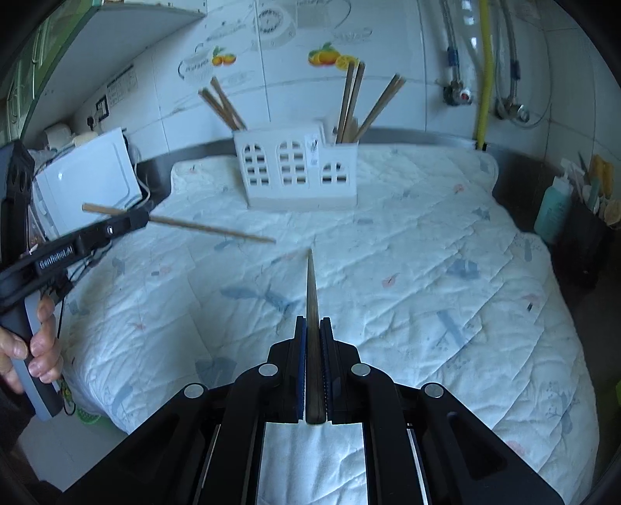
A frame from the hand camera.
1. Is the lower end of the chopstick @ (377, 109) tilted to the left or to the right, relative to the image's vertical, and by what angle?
left by 36 degrees
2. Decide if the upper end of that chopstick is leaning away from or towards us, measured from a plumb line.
towards
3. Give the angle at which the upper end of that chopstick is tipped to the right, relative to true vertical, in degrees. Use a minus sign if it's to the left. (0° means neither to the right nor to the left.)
34
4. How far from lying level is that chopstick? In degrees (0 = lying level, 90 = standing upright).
51 degrees
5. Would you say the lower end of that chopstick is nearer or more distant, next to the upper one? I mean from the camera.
more distant
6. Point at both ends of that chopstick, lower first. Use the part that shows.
(353, 143) and (401, 77)
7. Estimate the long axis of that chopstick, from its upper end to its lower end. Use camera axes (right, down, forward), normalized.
[-0.33, 0.36, 0.87]
